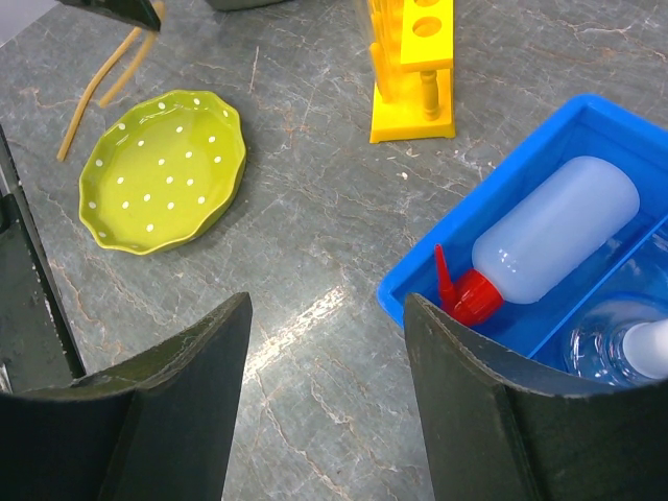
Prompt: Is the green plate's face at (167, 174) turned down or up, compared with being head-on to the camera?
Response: up

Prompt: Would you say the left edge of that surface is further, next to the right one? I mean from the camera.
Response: yes

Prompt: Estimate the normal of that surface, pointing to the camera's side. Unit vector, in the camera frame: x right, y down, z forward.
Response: [-0.23, -0.34, -0.91]

